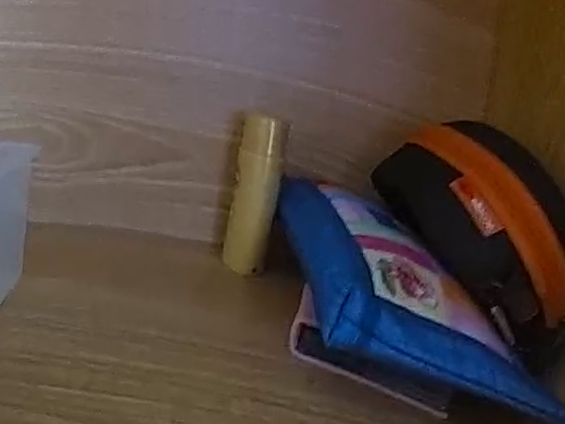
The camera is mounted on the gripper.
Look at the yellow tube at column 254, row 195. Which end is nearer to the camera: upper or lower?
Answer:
the upper end
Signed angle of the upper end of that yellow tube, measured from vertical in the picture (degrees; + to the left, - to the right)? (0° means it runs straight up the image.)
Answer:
-10
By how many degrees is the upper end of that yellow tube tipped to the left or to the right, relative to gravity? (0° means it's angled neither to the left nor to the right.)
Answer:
0 degrees
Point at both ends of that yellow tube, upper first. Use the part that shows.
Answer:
column 267, row 114 and column 240, row 275
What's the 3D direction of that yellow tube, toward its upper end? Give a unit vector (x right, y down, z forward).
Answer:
(0.23, -0.95, -0.22)
